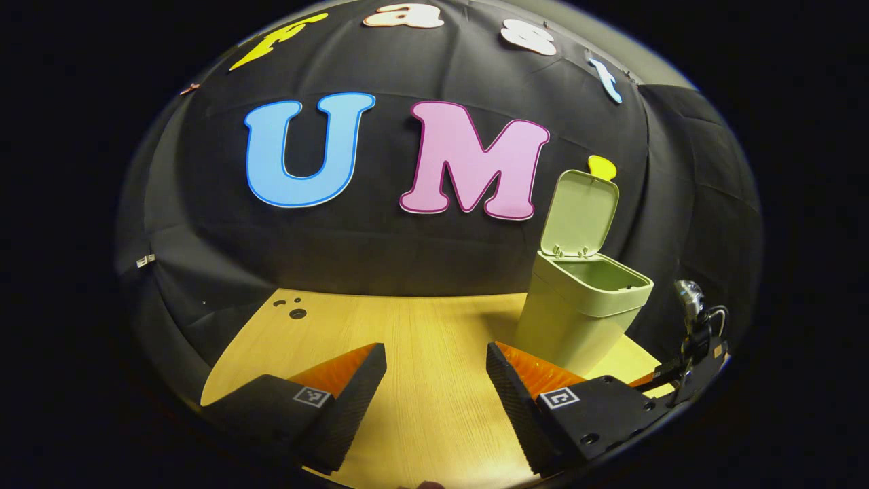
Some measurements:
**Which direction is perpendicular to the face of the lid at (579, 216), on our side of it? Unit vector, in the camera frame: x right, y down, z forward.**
(0.08, 0.39, -0.92)

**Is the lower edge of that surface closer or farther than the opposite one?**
farther

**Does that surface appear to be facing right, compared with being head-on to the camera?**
yep

